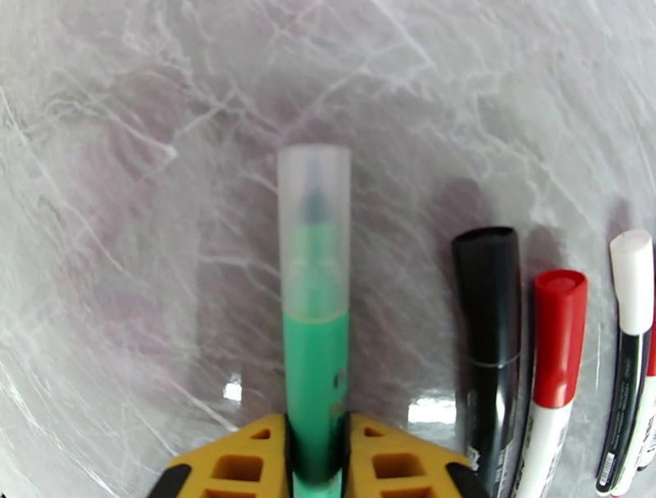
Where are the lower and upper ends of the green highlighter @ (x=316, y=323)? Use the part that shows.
(x=317, y=497) and (x=317, y=144)
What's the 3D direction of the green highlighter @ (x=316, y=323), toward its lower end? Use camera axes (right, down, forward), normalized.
[-0.01, 0.99, 0.15]
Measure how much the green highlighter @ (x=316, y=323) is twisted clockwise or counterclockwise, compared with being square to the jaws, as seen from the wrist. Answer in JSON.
{"direction": "none", "degrees": 0}
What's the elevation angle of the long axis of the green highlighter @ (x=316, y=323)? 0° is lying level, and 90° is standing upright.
2 degrees
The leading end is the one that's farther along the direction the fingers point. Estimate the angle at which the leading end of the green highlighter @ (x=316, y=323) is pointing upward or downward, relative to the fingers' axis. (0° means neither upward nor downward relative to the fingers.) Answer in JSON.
{"direction": "up", "degrees": 73}
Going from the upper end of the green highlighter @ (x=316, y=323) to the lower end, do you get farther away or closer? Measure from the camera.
Farther away
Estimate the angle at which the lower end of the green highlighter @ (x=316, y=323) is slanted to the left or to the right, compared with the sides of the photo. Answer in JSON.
{"direction": "none", "degrees": 0}
